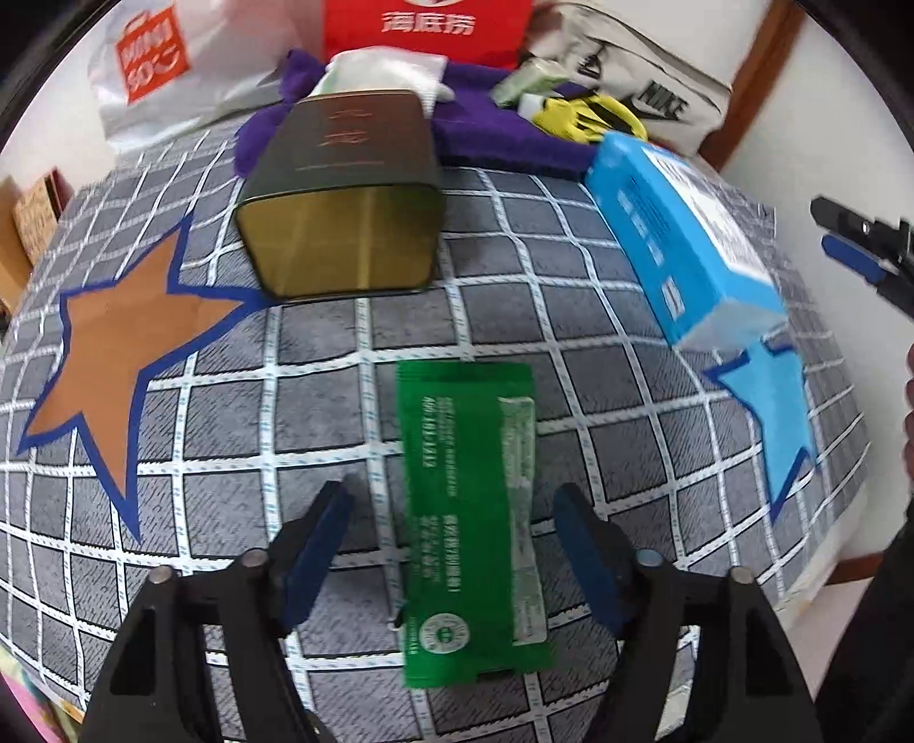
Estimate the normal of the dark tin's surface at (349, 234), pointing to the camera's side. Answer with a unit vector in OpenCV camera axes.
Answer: (0.13, 0.90, -0.42)
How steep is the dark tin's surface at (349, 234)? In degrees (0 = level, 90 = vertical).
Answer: 89 deg
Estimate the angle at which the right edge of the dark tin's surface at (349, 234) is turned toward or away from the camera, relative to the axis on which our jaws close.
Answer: 7 deg away from the camera
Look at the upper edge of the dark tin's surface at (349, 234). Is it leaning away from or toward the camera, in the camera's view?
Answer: toward the camera
